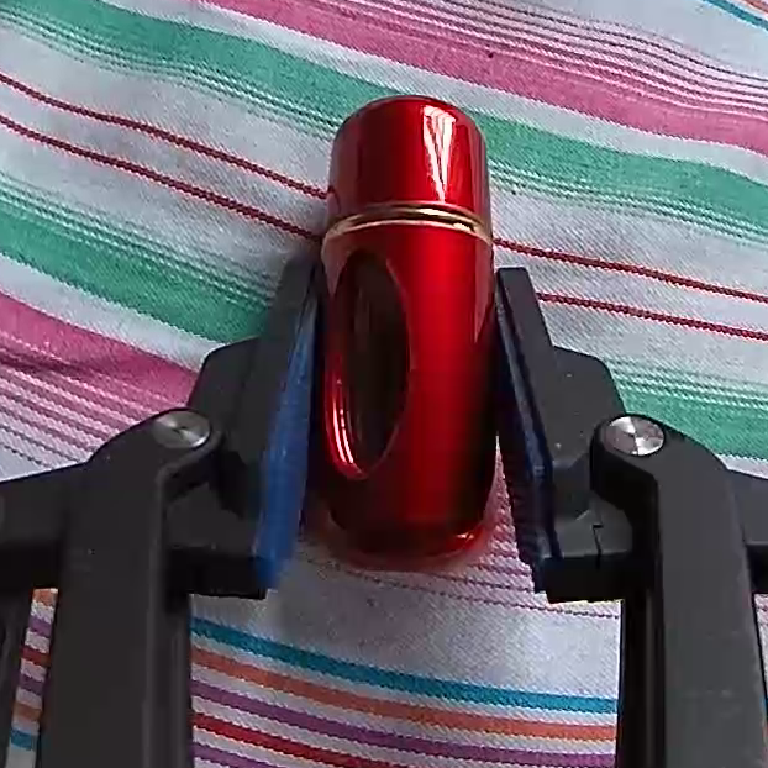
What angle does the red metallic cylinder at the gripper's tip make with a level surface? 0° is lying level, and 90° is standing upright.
6°.
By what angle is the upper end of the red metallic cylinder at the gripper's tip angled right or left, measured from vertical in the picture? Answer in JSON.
{"direction": "right", "degrees": 1}
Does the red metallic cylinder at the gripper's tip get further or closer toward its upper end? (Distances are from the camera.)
Further.
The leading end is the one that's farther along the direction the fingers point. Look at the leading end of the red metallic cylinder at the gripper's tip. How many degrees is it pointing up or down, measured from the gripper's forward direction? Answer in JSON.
{"direction": "up", "degrees": 48}
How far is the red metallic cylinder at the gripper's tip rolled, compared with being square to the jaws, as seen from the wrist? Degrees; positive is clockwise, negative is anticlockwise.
1
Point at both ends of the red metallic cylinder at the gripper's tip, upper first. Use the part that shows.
(407,98) and (401,561)
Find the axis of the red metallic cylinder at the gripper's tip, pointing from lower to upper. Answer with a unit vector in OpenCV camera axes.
x=0.02, y=-1.00, z=0.08
